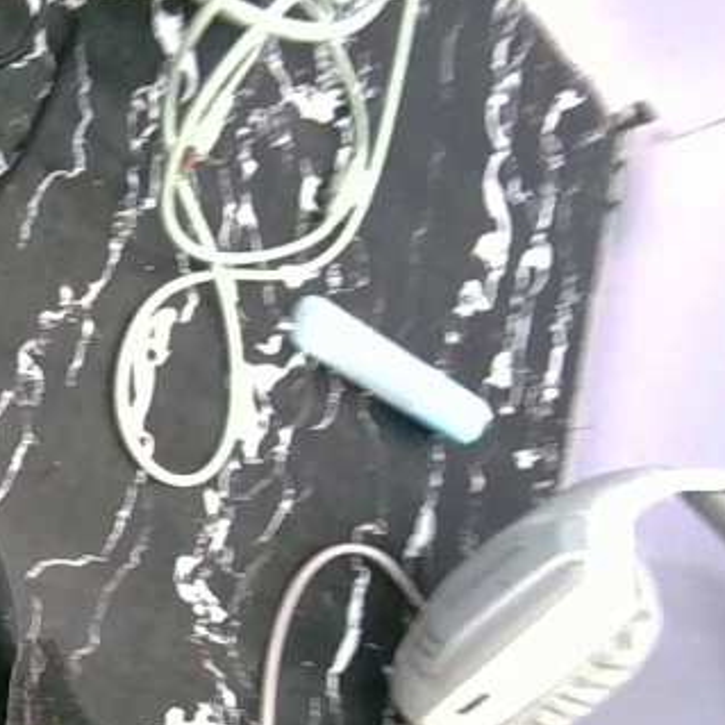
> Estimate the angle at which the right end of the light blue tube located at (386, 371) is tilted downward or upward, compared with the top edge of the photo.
downward by 32°
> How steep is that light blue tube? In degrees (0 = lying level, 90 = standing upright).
4°
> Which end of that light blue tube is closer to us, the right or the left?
the left end
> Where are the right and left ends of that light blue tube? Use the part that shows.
(483, 432) and (292, 311)
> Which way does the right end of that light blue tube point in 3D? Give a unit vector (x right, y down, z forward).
[0.64, 0.42, 0.64]
